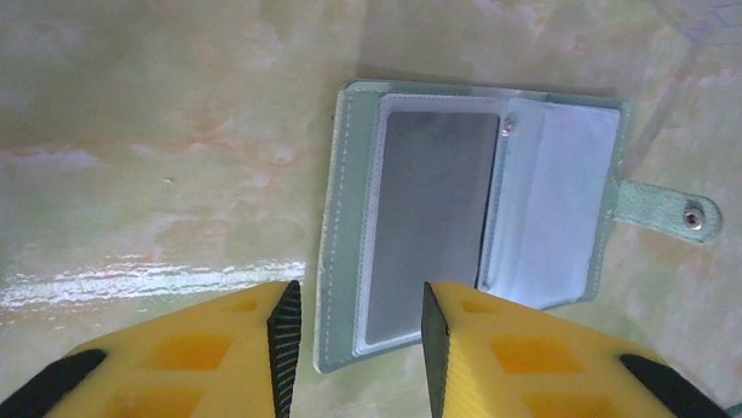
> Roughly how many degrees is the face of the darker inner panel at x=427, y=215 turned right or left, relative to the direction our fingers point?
Right by 30°.
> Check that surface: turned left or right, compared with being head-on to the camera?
Right.
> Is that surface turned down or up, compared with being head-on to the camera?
Down.
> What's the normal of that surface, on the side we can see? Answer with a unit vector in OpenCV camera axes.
[0.49, 0.31, -0.81]
